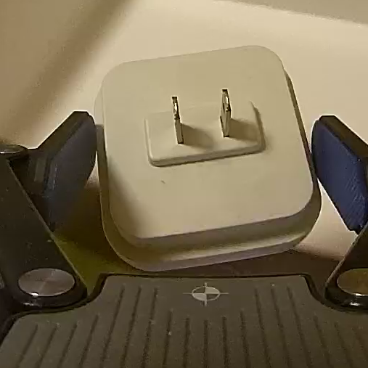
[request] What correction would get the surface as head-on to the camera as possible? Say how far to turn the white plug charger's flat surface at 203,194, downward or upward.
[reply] turn it 23° down
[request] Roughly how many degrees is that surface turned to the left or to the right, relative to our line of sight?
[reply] 3° left
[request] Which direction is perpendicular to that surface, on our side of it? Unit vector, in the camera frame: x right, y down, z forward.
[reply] (-0.08, -0.40, -0.91)
